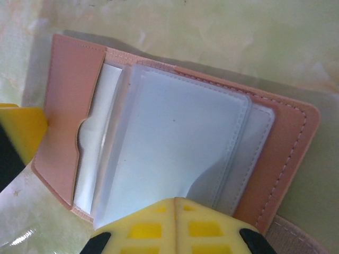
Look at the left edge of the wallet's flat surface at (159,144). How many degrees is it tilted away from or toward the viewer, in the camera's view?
Away by 34 deg.
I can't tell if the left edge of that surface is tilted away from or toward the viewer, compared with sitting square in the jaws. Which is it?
Away.
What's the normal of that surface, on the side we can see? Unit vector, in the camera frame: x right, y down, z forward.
[-0.52, 0.07, -0.85]
